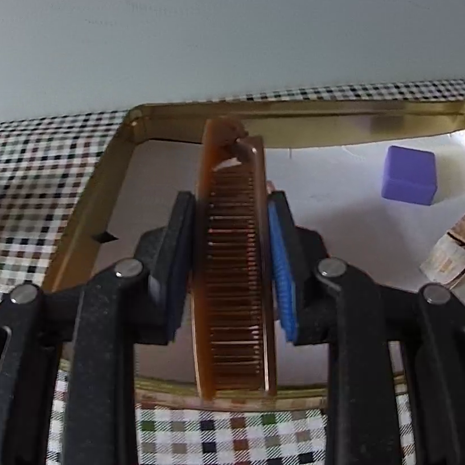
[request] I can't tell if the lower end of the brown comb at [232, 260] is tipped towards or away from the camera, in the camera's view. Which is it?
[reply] towards
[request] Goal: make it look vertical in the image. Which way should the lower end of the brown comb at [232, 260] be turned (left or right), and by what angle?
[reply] 0°
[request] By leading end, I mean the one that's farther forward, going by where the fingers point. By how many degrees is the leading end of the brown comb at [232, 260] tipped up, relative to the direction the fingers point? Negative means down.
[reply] 33
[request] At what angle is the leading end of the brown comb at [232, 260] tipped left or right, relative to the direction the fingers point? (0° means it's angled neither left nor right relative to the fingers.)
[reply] 0°
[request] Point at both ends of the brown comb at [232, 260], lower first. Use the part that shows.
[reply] [233, 399] and [231, 117]
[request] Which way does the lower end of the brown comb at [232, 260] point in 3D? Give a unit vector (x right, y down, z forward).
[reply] x=0.01, y=0.92, z=-0.38
